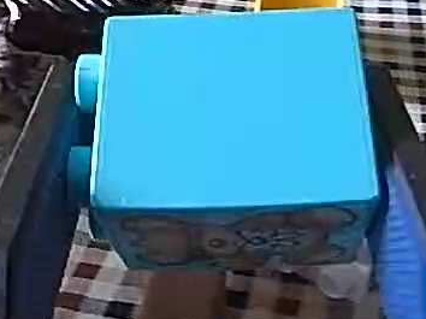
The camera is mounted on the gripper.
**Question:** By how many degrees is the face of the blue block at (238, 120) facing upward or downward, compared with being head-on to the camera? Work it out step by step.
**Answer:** Normal (right, down, forward): [-0.04, -0.41, -0.91]
Result: Upward by 27°

